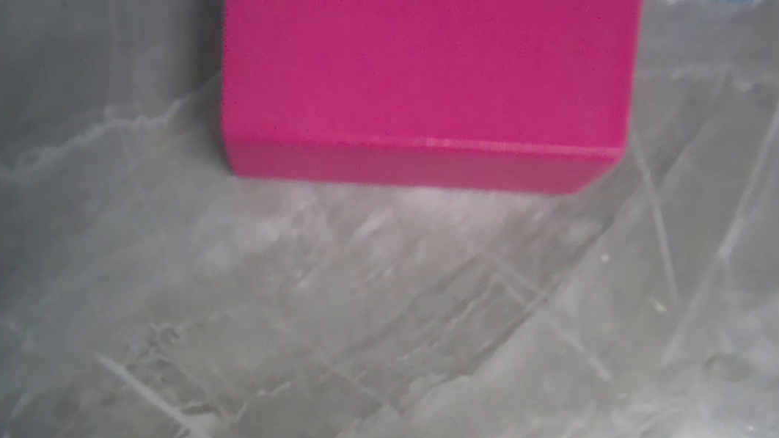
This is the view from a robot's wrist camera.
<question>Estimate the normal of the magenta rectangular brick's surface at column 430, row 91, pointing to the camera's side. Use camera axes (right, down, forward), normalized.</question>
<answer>x=0.13, y=-0.28, z=-0.95</answer>
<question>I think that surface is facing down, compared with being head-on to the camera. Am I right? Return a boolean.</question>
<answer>false</answer>
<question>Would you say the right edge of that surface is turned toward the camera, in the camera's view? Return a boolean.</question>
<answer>false</answer>
